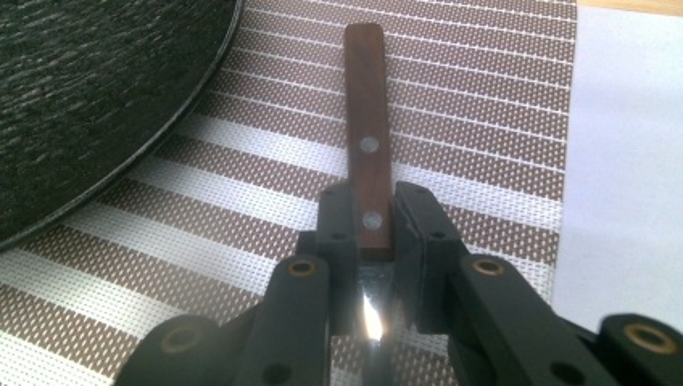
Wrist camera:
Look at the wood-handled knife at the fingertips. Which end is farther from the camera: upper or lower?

upper

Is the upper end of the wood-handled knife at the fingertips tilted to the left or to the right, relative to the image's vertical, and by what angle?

left by 3°

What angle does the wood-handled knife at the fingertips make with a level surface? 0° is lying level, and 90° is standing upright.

3°

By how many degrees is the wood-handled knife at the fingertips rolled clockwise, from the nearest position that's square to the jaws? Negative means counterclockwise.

-1

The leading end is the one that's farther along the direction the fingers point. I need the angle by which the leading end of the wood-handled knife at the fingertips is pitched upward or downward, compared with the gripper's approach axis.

up by 48°

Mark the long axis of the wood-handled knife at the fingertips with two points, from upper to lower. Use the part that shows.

(x=363, y=23) and (x=375, y=250)

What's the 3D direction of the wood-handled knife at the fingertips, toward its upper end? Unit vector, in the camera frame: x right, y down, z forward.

x=-0.01, y=-0.91, z=0.40

